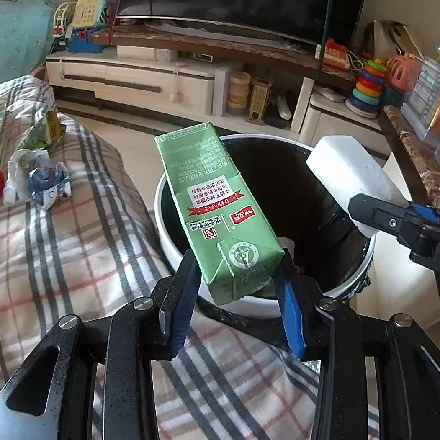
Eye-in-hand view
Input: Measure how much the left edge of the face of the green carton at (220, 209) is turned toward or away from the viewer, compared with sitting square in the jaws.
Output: Away by 1 deg
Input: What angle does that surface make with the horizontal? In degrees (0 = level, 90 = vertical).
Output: 12 deg
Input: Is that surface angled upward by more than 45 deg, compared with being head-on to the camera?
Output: No
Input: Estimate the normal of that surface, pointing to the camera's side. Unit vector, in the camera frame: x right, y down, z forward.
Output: x=-0.05, y=-0.45, z=-0.89
